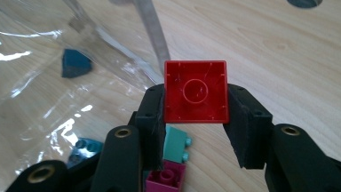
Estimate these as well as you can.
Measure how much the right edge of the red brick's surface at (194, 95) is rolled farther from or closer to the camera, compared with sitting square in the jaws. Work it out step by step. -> Normal (right, down, forward): [-0.08, -0.16, -0.98]
Line between the fingertips: [1.00, 0.01, -0.03]
Result: closer to the camera by 3 degrees
